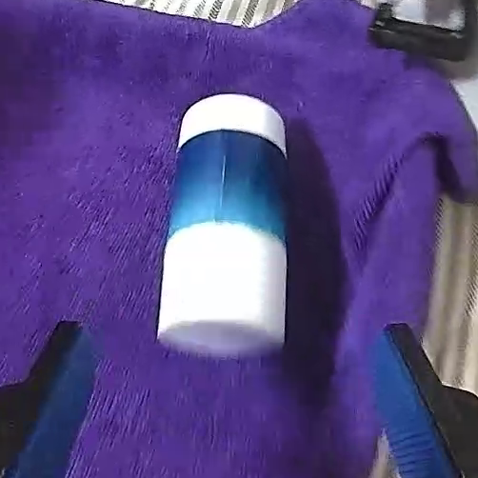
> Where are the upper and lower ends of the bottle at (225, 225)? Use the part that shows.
(230, 94) and (221, 357)
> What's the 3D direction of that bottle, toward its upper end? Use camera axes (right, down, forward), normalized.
x=0.02, y=-0.90, z=0.43
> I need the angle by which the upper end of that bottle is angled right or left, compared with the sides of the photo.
right by 2°
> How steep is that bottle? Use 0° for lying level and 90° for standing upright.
2°
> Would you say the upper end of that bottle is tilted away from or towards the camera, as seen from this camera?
away from the camera
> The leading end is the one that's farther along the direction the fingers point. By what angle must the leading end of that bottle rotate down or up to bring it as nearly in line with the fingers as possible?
turn it down by 45°
